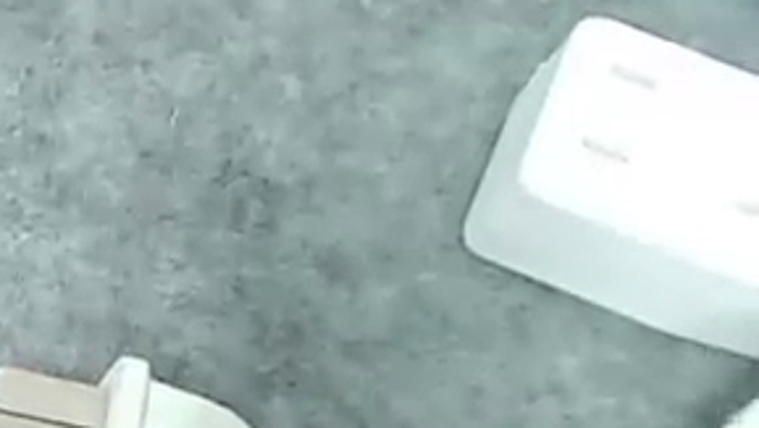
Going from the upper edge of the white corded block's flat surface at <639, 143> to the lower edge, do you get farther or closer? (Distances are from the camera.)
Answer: closer
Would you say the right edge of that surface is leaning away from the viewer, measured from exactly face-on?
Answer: yes
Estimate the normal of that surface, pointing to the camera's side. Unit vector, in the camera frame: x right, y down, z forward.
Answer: (0.29, -0.45, -0.85)
